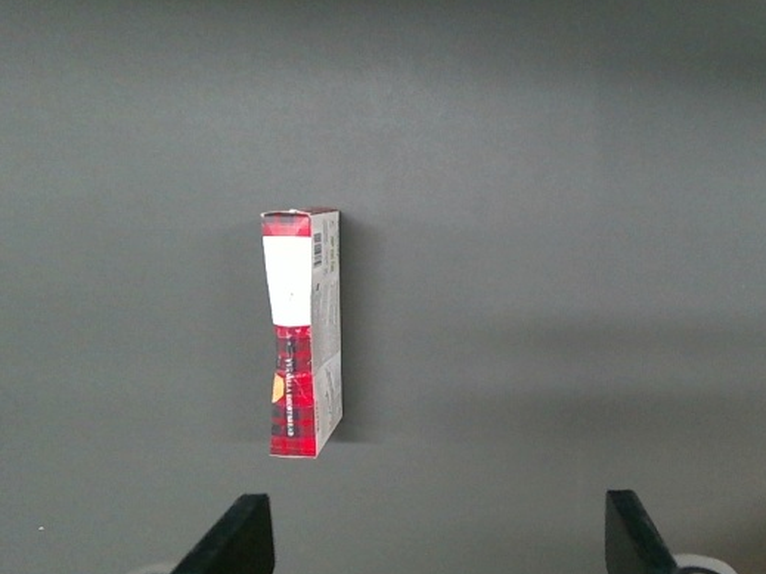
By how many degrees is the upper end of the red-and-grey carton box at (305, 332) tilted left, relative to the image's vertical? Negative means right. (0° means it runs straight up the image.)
3
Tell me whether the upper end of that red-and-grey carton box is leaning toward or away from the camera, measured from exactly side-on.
Toward
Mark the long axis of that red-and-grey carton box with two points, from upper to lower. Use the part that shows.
(298, 208) and (312, 456)
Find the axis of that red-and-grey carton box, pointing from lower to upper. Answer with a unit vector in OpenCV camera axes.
x=-0.02, y=-0.98, z=-0.17
